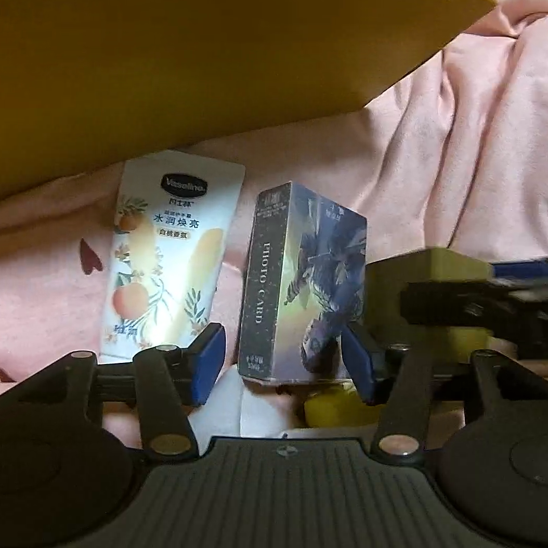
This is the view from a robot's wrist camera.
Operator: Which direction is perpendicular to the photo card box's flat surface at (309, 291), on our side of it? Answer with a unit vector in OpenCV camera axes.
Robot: (0.59, -0.10, -0.80)
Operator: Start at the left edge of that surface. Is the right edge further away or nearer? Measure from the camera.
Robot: further away
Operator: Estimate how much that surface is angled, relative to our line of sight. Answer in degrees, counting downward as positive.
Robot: -5
